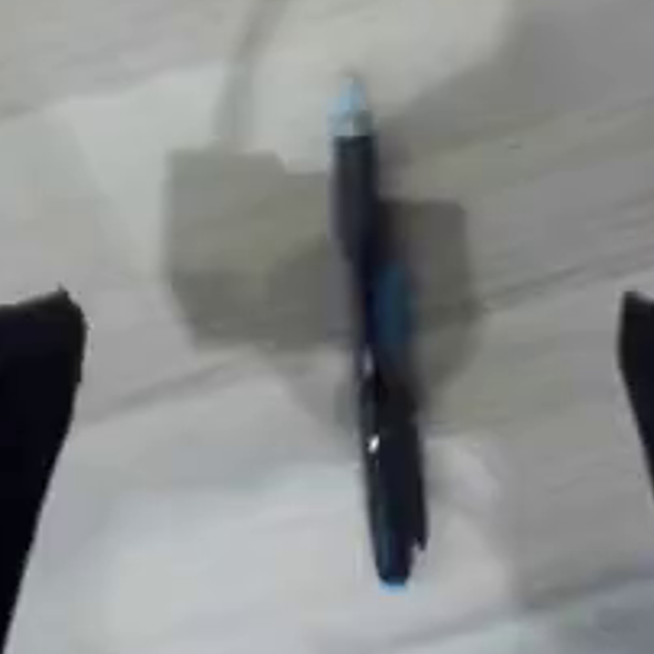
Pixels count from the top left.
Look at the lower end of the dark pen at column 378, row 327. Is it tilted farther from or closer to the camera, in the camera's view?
Farther from the camera
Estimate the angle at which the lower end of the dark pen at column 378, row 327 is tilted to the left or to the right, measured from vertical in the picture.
To the right by 6 deg
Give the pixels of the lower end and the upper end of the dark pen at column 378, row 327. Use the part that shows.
column 406, row 583 and column 350, row 79
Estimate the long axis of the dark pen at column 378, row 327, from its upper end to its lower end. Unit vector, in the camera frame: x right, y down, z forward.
x=0.11, y=0.97, z=0.21
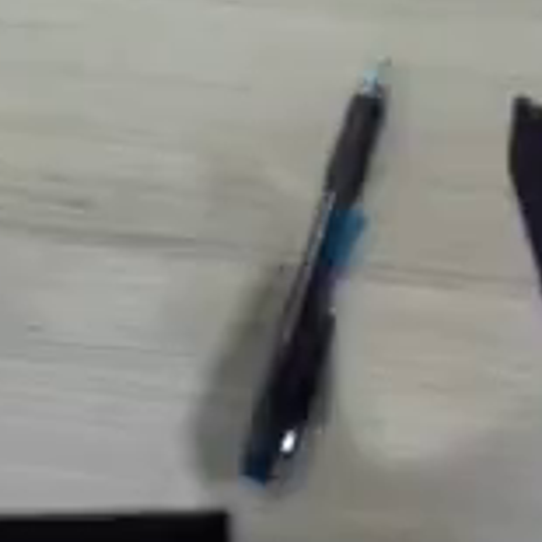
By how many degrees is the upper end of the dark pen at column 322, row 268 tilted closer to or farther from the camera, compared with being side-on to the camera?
Farther from the camera by 5 deg
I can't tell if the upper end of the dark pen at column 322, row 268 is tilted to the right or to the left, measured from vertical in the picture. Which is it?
To the right
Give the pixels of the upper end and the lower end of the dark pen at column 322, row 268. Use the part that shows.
column 377, row 62 and column 265, row 485
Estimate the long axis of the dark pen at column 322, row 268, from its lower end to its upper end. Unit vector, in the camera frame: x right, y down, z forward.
x=0.27, y=-0.96, z=0.08
